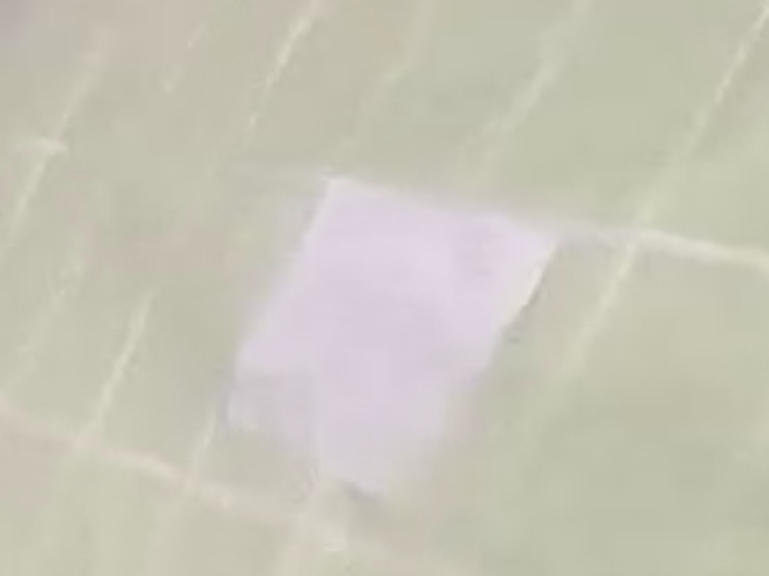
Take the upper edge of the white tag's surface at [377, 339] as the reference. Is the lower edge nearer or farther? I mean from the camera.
Nearer.
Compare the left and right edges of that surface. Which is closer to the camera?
Right.
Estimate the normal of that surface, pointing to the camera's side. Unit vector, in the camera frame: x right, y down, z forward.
[-0.69, -0.48, -0.54]
